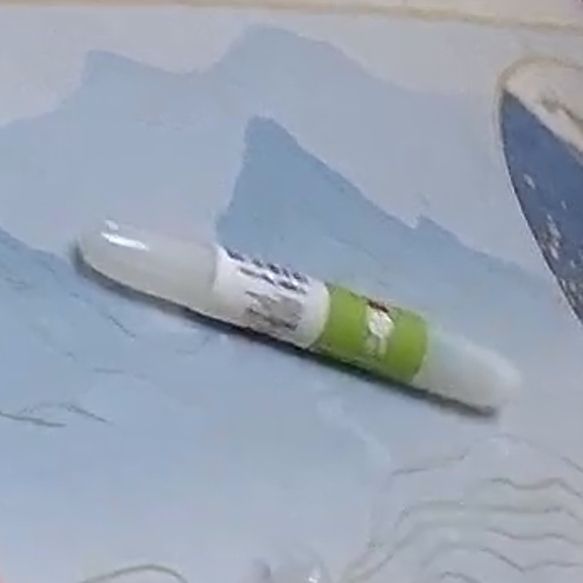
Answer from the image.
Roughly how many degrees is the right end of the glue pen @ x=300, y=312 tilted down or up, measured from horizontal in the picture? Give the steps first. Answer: Ends: right x=515, y=393; left x=81, y=238
Result: Down by 20 degrees.
